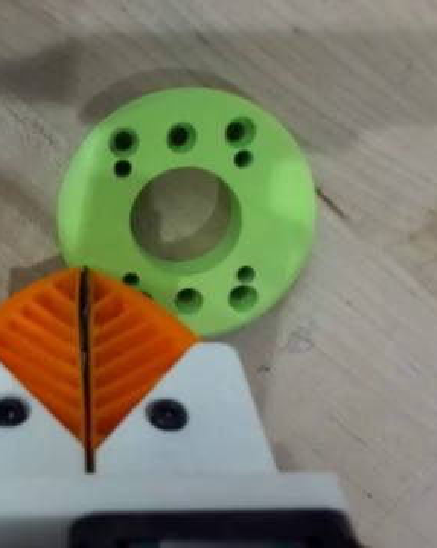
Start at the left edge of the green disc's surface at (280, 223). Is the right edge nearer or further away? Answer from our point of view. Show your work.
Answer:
Normal (right, down, forward): [0.17, 0.29, -0.94]
Result: further away
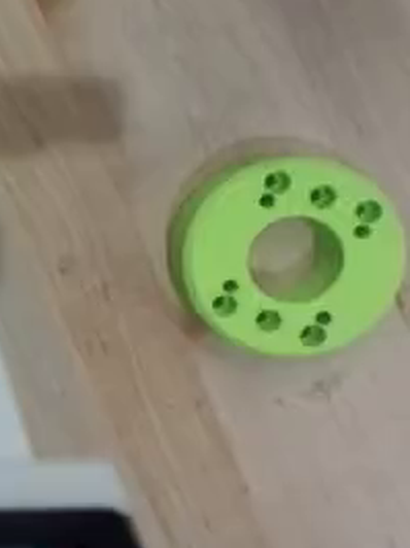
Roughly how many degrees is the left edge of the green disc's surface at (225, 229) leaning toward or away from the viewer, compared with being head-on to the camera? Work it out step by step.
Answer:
Normal (right, down, forward): [0.38, 0.22, -0.90]
Result: toward by 24°
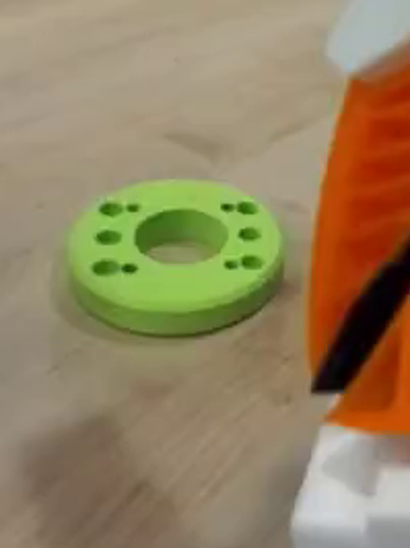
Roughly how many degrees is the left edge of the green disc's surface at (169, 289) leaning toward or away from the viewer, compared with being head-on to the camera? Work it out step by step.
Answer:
Normal (right, down, forward): [0.00, -0.71, -0.70]
Result: away by 2°
